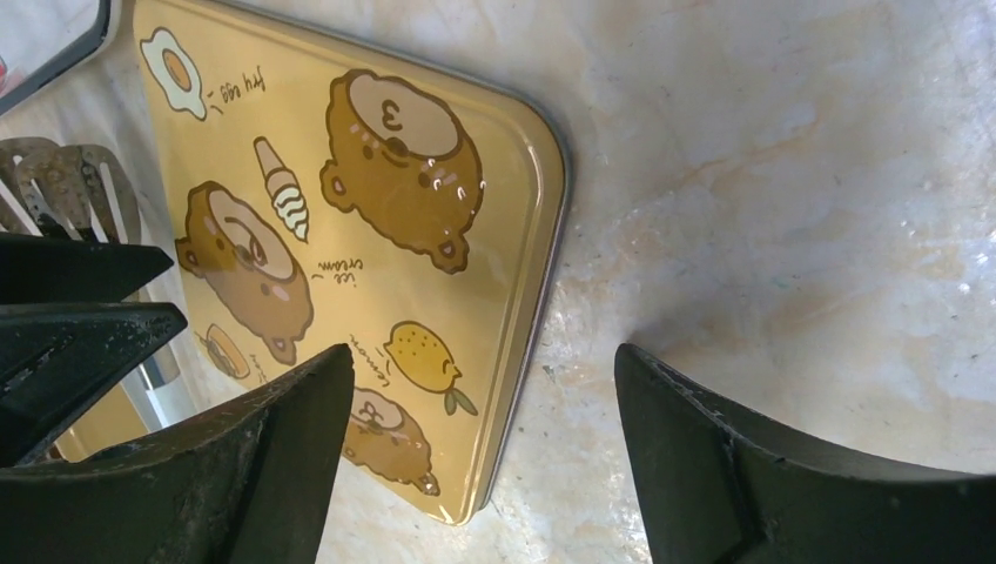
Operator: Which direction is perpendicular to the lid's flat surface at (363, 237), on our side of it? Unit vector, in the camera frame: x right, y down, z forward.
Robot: (-0.52, 0.40, -0.75)
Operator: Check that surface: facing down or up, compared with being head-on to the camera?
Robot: Down
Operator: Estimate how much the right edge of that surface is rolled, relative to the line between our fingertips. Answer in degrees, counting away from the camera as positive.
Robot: -32
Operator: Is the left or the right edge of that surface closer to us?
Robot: Right
